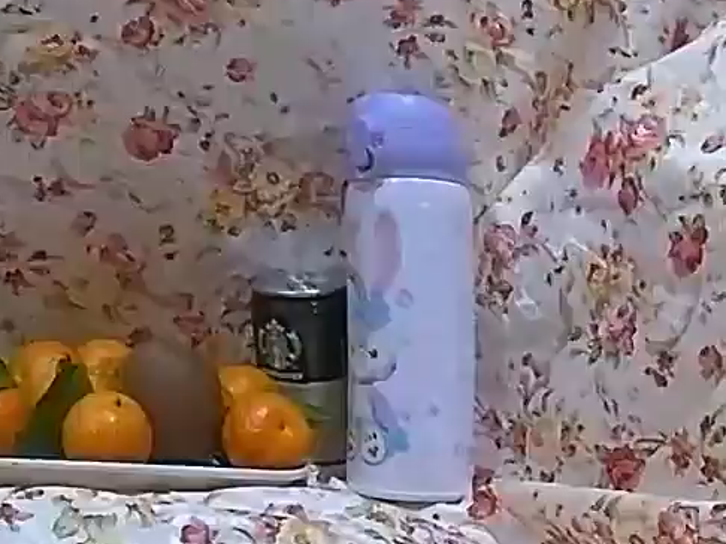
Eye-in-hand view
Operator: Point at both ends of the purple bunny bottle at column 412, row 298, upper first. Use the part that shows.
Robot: column 405, row 94 and column 408, row 503
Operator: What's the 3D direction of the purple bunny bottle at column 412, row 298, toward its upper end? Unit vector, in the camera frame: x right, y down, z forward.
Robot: x=0.01, y=-1.00, z=0.07
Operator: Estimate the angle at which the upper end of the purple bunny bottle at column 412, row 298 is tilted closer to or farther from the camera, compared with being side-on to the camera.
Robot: Farther by 3°
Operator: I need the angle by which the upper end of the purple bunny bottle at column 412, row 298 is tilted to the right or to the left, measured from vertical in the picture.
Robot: 0°
